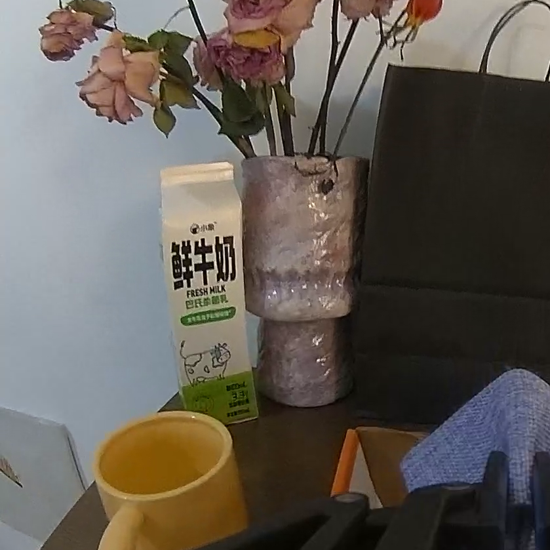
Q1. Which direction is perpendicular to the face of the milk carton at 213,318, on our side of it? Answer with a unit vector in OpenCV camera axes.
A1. x=0.28, y=0.19, z=-0.94

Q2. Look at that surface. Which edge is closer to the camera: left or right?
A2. left

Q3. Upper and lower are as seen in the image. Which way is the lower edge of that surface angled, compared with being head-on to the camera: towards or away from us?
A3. away

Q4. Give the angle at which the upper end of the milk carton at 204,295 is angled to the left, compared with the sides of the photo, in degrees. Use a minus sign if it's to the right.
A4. 3

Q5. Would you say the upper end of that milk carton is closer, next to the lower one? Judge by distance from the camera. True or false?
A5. true

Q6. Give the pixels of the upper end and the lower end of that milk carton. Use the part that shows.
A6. 203,164 and 218,425

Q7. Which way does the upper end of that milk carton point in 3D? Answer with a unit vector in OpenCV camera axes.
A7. x=-0.03, y=-0.98, z=-0.17

